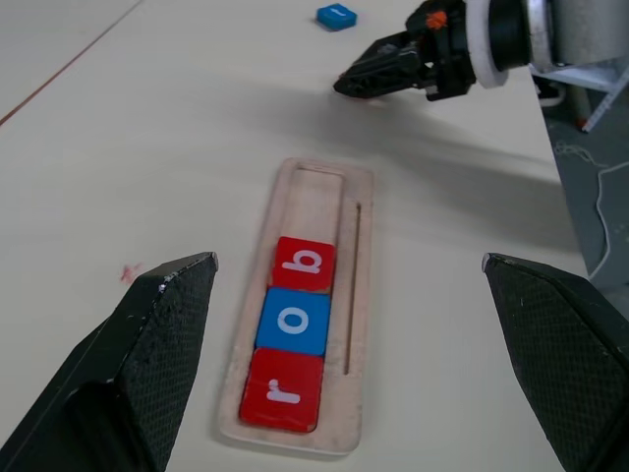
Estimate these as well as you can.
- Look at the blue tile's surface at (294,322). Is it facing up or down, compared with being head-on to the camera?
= up
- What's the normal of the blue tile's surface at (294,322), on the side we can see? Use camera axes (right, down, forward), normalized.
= [0.12, -0.60, -0.79]
